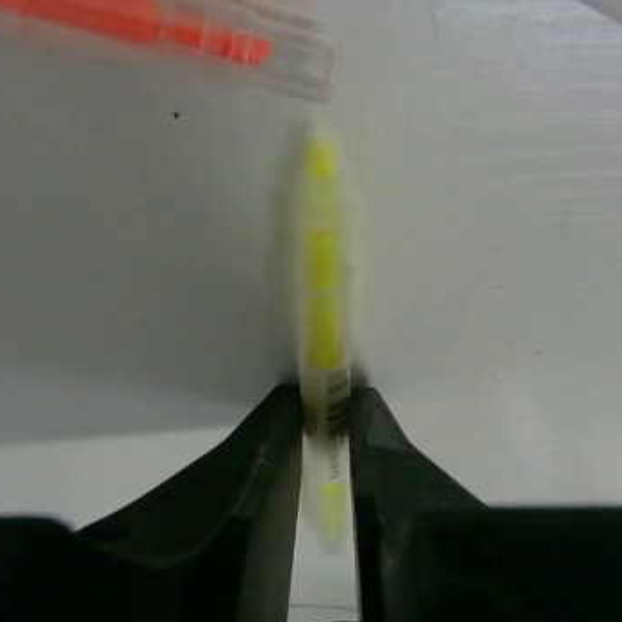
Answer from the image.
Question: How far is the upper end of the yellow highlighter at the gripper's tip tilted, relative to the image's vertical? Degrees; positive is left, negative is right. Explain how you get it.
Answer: Ends: upper (x=320, y=130); lower (x=328, y=550)
Result: 1

